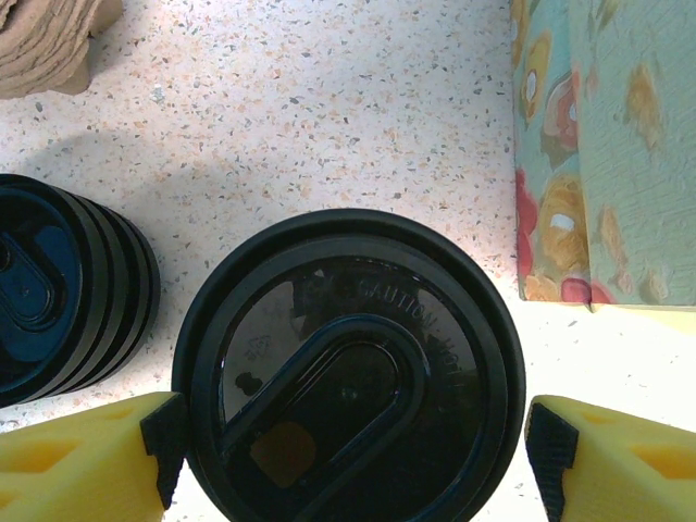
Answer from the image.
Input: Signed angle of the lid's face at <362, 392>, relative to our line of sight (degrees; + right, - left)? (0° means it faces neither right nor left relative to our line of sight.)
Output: 2
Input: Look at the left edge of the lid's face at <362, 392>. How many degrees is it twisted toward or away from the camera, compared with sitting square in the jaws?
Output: 2° toward.
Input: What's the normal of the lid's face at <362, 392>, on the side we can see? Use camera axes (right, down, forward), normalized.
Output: x=0.01, y=-0.05, z=-1.00
